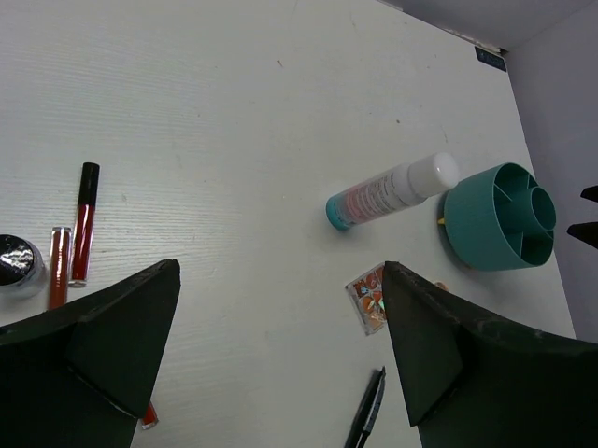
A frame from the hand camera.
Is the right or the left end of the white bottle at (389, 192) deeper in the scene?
The left end

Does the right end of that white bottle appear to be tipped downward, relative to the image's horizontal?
No

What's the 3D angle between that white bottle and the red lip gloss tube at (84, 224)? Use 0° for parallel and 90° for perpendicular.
87 degrees

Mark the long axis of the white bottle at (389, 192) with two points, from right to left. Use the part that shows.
(457, 165) and (327, 217)

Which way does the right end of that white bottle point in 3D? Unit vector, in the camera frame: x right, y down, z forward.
x=0.56, y=-0.23, z=-0.80

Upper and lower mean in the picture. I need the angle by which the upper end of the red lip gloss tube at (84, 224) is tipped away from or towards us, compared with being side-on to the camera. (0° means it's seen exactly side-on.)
Away from us by 11 degrees

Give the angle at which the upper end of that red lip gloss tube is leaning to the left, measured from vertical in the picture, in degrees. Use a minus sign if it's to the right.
-7

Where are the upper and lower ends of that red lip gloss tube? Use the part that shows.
(91, 162) and (77, 286)

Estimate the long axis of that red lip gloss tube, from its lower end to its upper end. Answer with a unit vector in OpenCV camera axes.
x=0.00, y=-0.98, z=0.21

